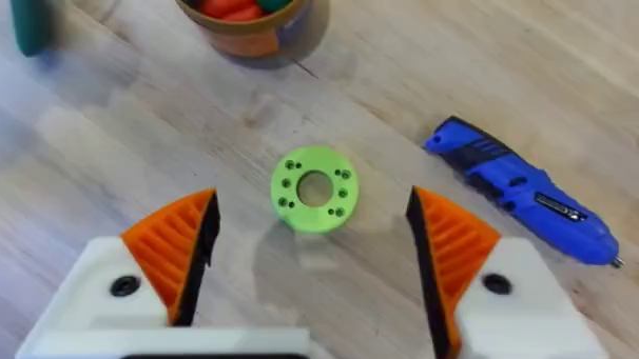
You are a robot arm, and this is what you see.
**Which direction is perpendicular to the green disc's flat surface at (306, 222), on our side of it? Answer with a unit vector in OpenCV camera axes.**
(0.02, -0.16, -0.99)

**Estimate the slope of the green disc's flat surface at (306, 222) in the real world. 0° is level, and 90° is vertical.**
0 degrees

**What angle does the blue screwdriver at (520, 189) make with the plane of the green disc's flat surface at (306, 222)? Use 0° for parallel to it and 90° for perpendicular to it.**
3 degrees

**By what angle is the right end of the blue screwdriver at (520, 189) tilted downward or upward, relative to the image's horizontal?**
39 degrees downward

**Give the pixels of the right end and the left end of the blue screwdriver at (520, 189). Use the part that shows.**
(618, 268) and (439, 124)

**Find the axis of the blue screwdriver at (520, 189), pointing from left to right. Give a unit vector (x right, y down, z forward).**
(0.74, 0.66, -0.14)

